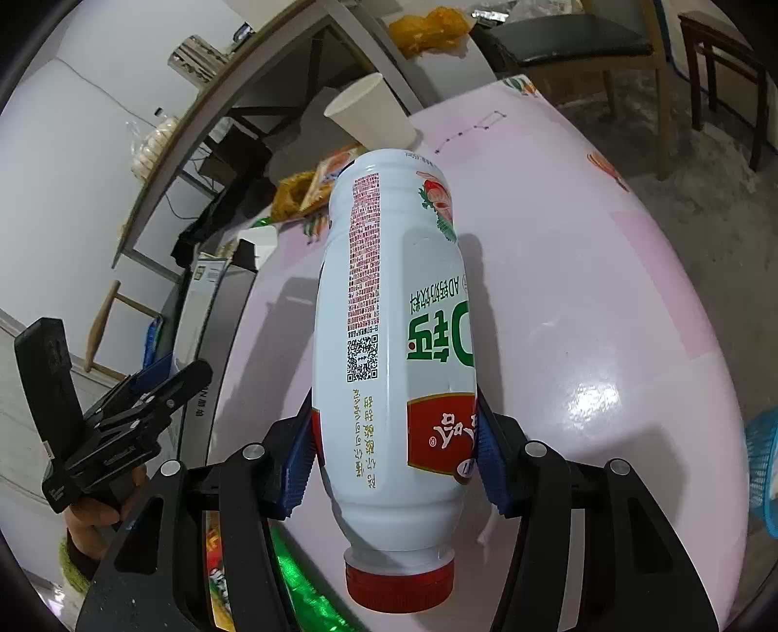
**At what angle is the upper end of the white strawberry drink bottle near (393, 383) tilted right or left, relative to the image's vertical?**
left by 2 degrees

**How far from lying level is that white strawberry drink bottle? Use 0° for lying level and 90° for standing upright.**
12 degrees

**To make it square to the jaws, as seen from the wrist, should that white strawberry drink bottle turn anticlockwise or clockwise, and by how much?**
turn it clockwise by 2 degrees

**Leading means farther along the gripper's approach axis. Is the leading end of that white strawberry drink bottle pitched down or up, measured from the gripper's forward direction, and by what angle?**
up by 60 degrees

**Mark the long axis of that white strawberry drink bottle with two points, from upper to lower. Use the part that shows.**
(387, 148) and (402, 613)

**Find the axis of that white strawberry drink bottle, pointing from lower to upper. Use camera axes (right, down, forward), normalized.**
[-0.02, -0.96, 0.28]

